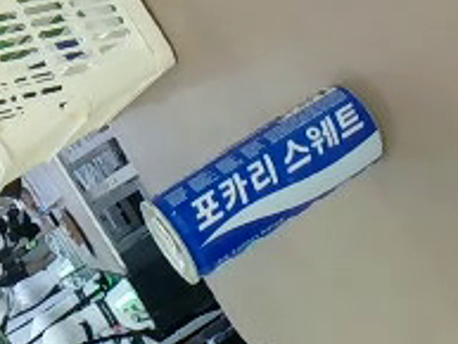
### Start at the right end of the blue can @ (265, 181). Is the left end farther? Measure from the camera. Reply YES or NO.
NO

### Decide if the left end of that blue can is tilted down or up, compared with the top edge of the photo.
down

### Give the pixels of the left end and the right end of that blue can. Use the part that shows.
(161, 250) and (370, 114)

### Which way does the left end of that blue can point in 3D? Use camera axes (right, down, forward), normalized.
[-0.81, 0.52, -0.27]

